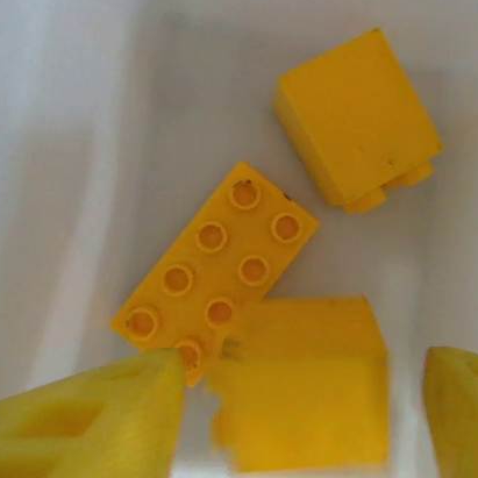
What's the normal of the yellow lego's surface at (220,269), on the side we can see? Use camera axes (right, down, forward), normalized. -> (-0.01, 0.08, -1.00)
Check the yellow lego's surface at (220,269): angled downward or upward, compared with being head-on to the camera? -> Down.
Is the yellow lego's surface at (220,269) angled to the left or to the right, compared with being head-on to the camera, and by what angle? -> Left by 3°.
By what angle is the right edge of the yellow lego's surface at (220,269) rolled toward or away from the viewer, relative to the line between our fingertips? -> Away by 7°.
